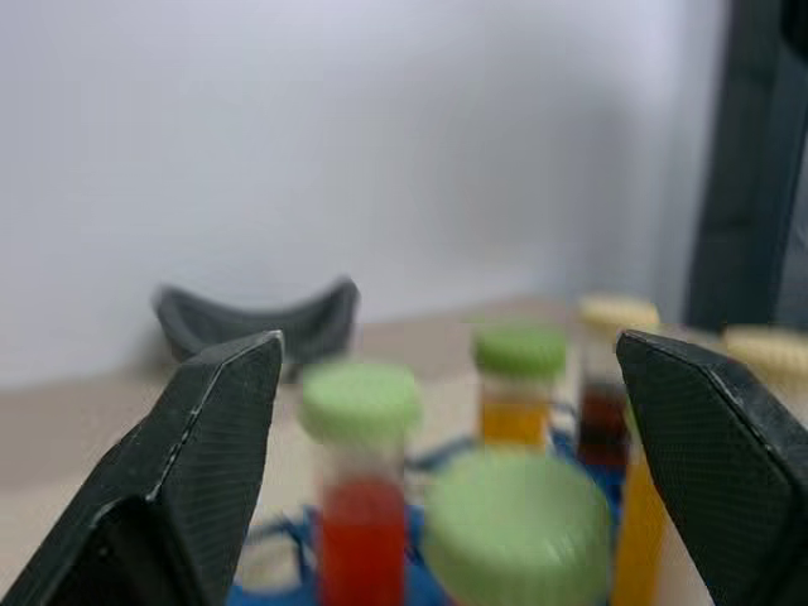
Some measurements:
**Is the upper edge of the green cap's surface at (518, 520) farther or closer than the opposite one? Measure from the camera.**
Farther.

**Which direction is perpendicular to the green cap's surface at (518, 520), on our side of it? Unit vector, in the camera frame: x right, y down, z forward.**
(-0.02, -0.95, -0.32)

